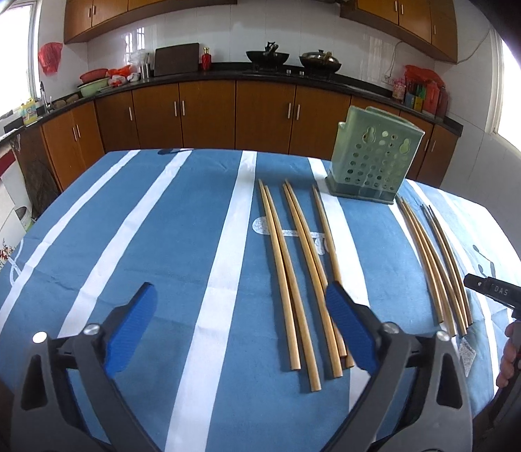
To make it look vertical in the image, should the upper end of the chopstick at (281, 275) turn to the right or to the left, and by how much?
Turn it 11° to the right

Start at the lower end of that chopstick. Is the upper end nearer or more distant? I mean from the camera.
More distant

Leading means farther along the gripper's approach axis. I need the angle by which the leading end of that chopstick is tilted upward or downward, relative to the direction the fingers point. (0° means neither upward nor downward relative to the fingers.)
27° upward

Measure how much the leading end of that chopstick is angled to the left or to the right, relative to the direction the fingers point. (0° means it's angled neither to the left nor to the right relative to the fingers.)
2° to the left

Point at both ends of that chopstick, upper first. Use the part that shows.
(261, 179) and (296, 369)

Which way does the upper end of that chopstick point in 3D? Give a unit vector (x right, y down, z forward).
(-0.10, -0.67, 0.74)

